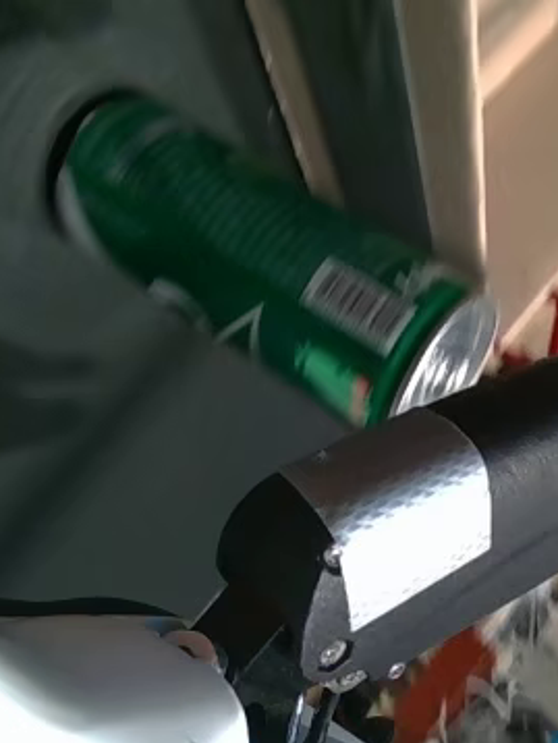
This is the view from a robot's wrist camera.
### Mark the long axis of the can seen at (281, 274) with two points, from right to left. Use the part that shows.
(469, 390) and (61, 139)

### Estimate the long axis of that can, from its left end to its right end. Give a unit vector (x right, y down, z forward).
(0.75, 0.49, -0.45)

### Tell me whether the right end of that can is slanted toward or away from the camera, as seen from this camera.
Toward

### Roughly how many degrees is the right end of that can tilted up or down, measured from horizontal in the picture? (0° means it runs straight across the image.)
Down by 32 degrees

